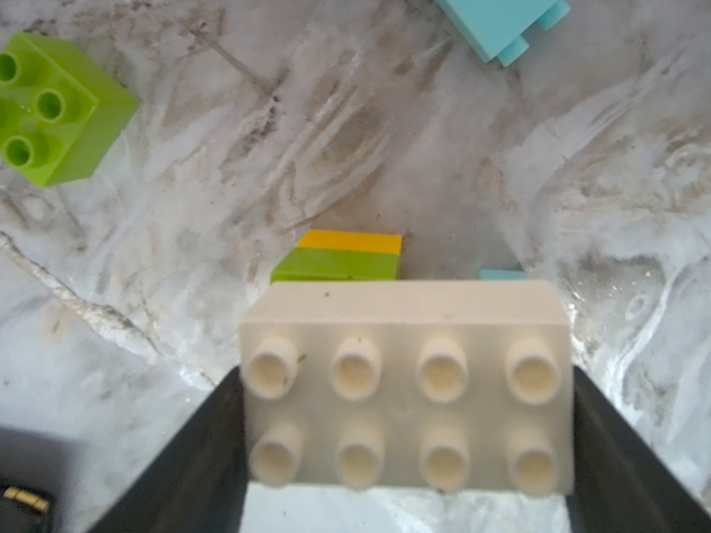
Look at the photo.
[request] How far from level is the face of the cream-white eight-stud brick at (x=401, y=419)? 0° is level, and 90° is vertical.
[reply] 5°.
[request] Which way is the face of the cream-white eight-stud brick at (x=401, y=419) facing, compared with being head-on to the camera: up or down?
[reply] Down.
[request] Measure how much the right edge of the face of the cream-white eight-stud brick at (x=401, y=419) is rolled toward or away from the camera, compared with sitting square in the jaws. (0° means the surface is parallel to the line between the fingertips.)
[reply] Toward the camera by 4°.
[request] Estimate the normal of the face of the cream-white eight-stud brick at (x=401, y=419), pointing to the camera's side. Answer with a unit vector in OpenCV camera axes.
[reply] [-0.18, 0.24, -0.95]
